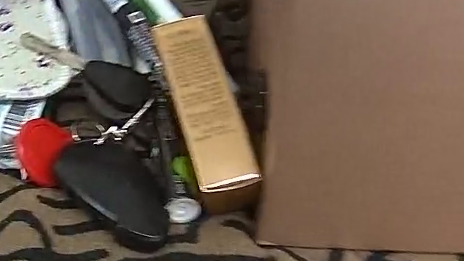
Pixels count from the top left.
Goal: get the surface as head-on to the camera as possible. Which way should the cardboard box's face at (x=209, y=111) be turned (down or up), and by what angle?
Turn it 26° down
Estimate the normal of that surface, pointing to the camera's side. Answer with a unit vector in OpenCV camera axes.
(0.02, -0.41, -0.91)
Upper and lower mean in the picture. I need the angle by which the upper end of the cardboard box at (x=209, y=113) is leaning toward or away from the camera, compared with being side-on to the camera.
26° away from the camera
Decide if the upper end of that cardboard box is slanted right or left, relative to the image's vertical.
Left
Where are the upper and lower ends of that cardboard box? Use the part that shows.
(x=176, y=19) and (x=238, y=209)
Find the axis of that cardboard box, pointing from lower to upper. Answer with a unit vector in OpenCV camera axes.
(-0.29, -0.87, 0.39)
